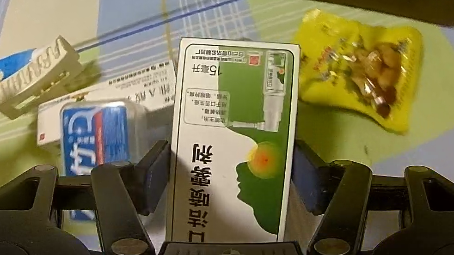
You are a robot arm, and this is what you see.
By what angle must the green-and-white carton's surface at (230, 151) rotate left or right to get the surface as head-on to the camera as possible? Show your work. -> Normal (right, down, forward): x=-0.12, y=0.04, z=-0.99
Result: Turn it right by 6 deg.
